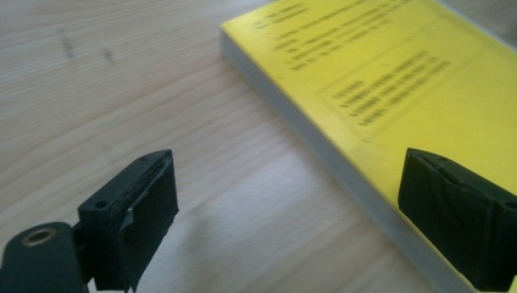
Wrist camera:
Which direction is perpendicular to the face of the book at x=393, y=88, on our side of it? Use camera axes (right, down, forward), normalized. x=0.05, y=-0.44, z=-0.89
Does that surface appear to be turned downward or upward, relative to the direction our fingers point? up
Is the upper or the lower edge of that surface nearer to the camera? lower
